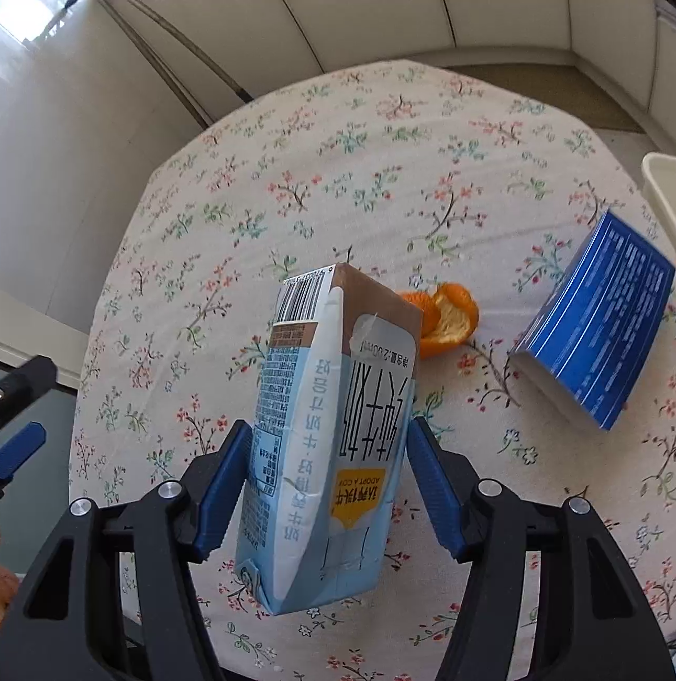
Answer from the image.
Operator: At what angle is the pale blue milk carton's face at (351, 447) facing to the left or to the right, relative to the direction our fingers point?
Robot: right by 38°
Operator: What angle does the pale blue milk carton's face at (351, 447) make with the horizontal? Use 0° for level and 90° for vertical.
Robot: 62°
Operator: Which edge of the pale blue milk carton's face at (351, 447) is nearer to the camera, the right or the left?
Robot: left
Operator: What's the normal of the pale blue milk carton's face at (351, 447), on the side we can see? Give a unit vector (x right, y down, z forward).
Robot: [0.62, -0.01, -0.78]
